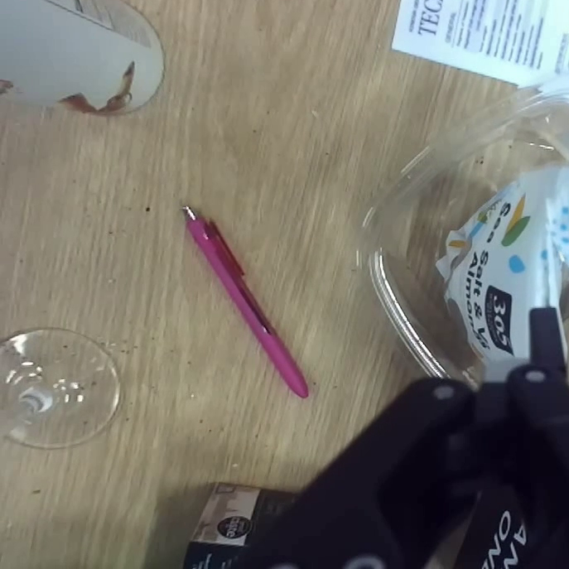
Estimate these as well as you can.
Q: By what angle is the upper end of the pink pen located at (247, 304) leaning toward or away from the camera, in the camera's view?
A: 8° toward
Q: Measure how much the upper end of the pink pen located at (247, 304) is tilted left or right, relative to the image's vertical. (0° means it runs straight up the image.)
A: 32° left
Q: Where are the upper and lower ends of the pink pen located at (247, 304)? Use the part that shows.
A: (186, 204) and (305, 397)
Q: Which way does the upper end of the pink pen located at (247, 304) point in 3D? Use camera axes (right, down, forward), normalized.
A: [-0.48, -0.87, -0.13]
